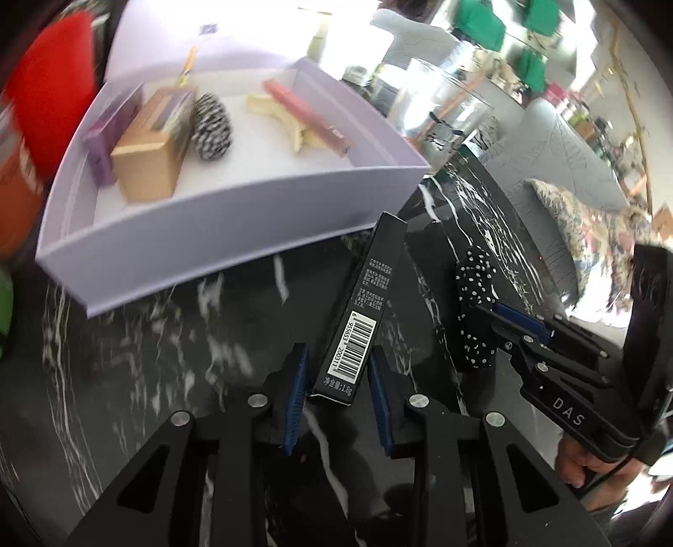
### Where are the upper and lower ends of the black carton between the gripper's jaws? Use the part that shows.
(394, 215) and (330, 402)

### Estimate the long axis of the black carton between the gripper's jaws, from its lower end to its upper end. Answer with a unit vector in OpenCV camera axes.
(0.33, -0.74, 0.58)

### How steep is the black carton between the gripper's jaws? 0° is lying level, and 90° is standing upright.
2 degrees

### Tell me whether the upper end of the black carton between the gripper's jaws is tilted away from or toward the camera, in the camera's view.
away

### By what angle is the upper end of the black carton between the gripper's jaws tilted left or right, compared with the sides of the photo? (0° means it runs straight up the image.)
right by 19 degrees

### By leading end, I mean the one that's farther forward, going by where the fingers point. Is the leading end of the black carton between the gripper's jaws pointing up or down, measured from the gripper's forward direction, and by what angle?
up by 39 degrees

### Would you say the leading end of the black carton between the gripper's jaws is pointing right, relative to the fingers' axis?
yep

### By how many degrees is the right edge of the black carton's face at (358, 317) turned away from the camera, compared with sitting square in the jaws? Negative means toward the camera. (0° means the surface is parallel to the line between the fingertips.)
11

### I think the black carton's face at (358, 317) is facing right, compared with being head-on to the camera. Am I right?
yep

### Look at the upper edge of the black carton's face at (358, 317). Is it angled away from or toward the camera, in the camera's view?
away

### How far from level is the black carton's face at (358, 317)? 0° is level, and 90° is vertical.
8 degrees

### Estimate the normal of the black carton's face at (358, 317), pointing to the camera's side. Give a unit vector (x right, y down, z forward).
(0.20, -0.55, -0.81)

